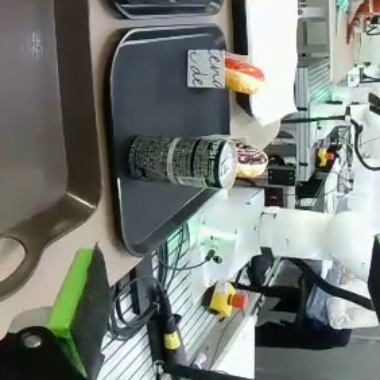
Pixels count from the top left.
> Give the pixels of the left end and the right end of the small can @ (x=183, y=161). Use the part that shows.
(x=128, y=157) and (x=237, y=164)
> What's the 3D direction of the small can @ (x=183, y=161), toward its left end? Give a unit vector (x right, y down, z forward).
[-0.89, -0.08, 0.44]
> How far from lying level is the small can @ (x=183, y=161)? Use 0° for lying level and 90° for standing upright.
87°
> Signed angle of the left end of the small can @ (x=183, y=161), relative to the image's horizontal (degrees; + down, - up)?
-3
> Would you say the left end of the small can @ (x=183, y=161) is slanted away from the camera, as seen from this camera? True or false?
true
